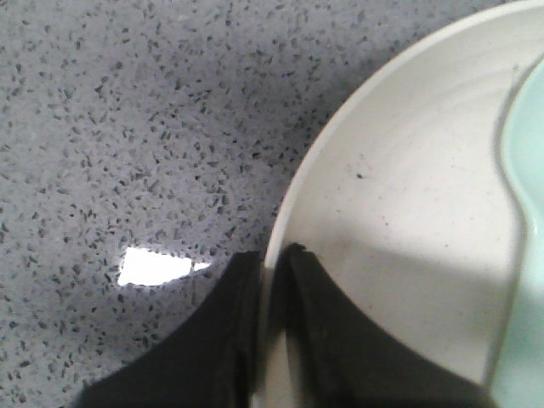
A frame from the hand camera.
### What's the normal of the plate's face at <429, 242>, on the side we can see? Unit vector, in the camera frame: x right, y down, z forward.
[0.04, 0.05, -1.00]

